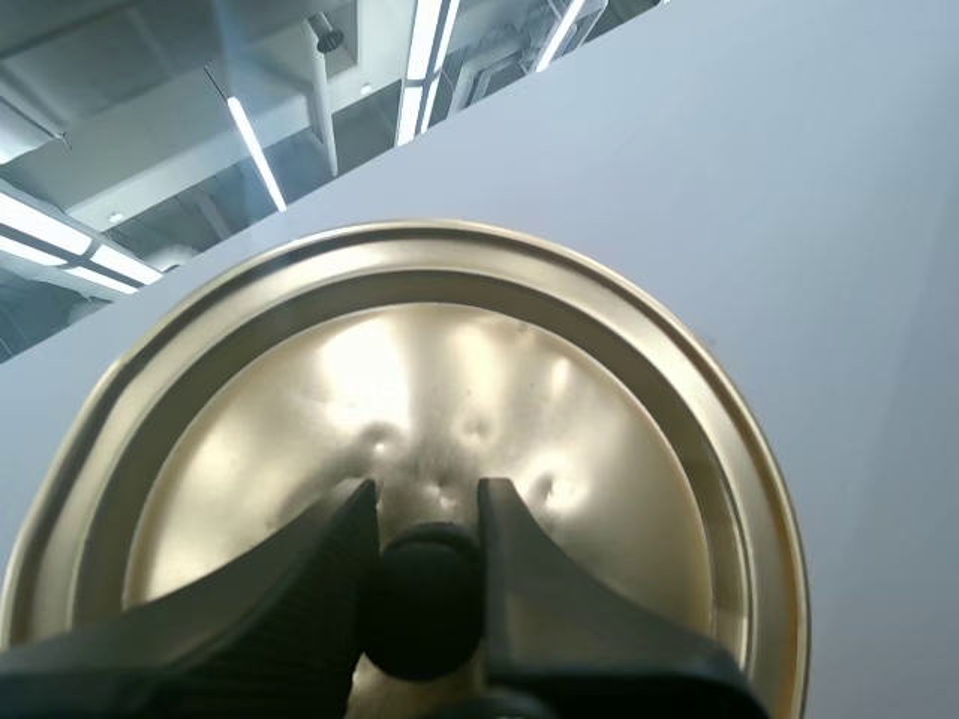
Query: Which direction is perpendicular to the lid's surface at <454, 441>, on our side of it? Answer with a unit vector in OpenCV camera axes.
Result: (0.03, -0.15, -0.99)
